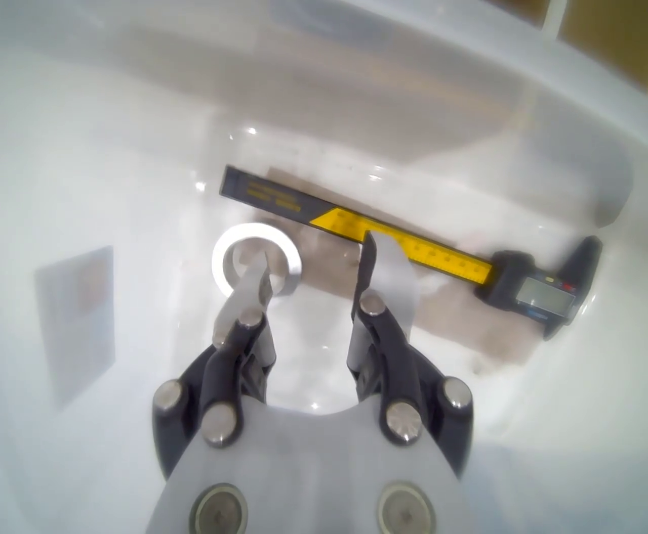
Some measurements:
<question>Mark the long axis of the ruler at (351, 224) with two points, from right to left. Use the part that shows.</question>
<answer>(489, 272) and (222, 180)</answer>
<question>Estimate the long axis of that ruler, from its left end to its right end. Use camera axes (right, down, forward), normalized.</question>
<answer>x=0.95, y=0.31, z=0.11</answer>
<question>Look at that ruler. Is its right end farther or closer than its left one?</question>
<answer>Farther</answer>
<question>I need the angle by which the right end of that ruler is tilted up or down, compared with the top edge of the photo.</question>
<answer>19° down</answer>
